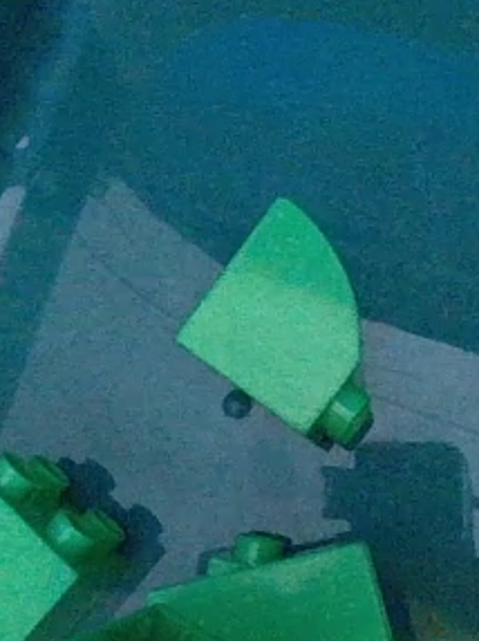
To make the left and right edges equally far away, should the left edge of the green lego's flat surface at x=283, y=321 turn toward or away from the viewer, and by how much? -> Turn it toward the viewer by 7 deg.
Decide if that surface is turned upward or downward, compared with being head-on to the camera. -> Up.
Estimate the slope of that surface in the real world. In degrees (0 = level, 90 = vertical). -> 1 deg.
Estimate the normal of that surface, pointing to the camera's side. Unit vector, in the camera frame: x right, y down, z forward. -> [-0.16, -0.17, -0.97]
